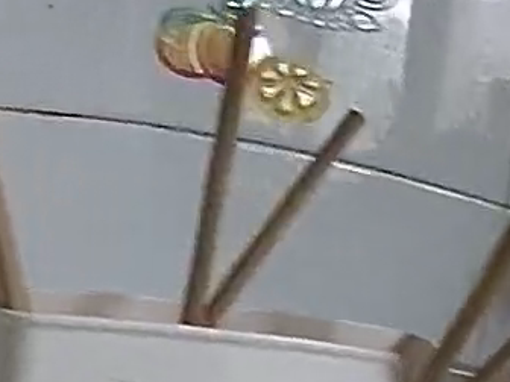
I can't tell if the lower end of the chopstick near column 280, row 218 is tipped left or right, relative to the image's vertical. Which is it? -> left
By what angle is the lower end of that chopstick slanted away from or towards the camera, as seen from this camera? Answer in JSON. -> {"direction": "towards", "degrees": 7}
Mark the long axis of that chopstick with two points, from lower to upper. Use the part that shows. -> column 201, row 328 and column 359, row 111
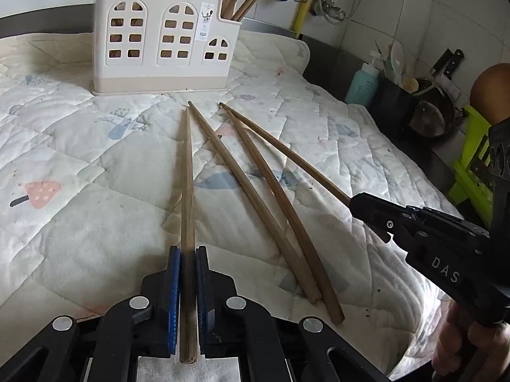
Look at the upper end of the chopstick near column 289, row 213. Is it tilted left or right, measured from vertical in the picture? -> left
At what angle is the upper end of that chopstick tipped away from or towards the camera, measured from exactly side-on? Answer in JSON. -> {"direction": "away", "degrees": 40}
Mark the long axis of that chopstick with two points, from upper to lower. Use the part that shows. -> column 226, row 109 and column 341, row 322
